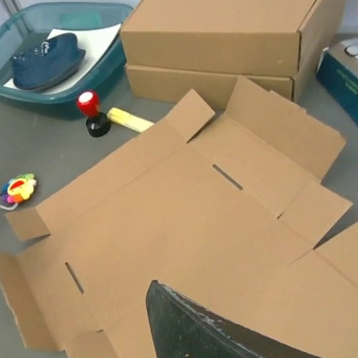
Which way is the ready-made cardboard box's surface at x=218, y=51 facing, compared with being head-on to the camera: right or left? Left
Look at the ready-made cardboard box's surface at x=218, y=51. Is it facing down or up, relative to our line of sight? Down
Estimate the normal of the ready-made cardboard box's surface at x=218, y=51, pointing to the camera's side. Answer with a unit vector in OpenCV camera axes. x=-0.46, y=0.68, z=-0.57
